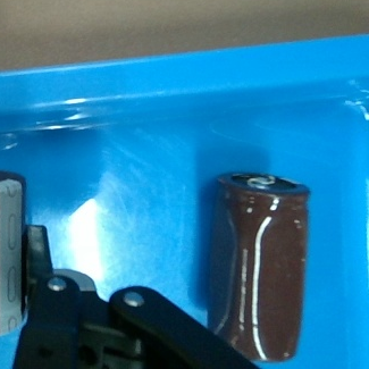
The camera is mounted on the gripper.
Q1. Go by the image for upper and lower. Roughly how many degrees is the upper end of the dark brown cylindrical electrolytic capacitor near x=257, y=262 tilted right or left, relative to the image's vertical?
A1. Right by 3°.

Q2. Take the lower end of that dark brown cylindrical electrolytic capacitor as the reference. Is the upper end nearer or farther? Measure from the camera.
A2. Nearer.

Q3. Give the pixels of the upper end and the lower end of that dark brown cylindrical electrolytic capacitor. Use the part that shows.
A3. x=262, y=173 and x=252, y=359

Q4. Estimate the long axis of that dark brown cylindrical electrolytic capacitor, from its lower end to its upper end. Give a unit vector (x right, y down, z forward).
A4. [0.06, -0.97, -0.24]

